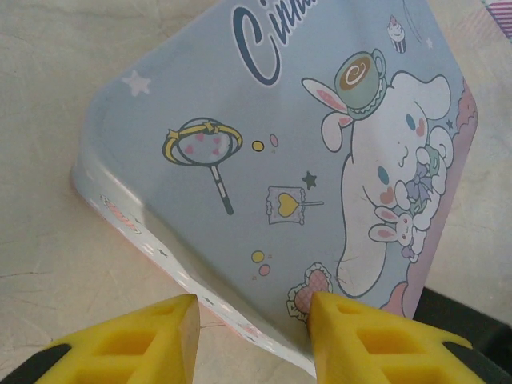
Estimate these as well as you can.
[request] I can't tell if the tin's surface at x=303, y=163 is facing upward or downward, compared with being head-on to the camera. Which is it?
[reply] Upward
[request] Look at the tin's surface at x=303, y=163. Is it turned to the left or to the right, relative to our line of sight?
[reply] To the right
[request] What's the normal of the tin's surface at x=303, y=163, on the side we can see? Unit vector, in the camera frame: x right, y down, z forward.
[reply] (0.55, -0.09, -0.83)
